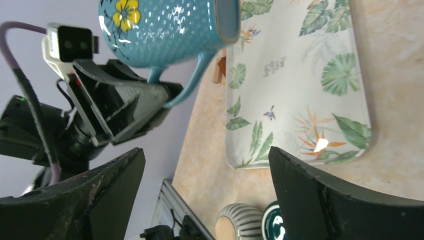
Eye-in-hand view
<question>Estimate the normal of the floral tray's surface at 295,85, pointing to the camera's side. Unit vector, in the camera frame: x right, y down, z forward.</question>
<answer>[-0.80, -0.19, -0.56]</answer>
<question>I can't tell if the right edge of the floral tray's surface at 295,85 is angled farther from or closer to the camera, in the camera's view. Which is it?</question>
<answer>closer to the camera</answer>
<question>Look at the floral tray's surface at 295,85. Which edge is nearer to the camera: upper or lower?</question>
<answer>the lower edge</answer>
